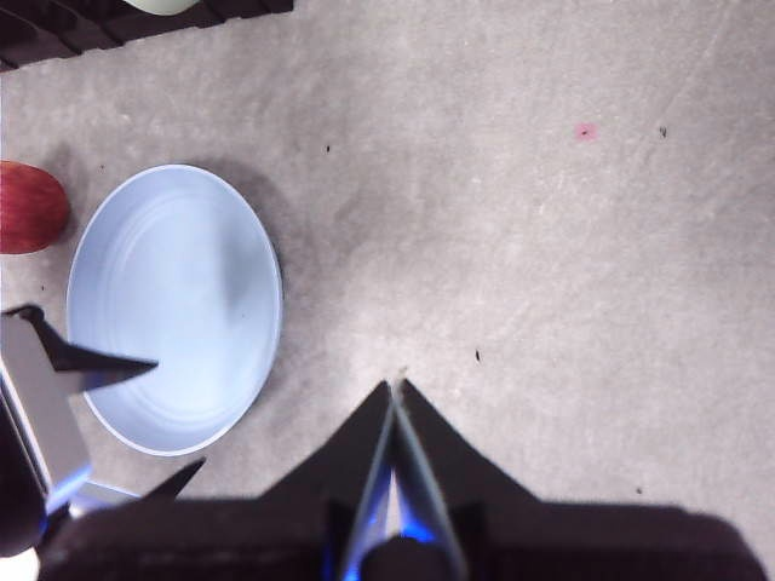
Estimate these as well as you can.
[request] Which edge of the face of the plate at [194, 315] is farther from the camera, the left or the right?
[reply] The left edge.
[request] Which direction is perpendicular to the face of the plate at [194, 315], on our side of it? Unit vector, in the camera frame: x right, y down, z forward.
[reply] (-0.44, -0.03, -0.90)
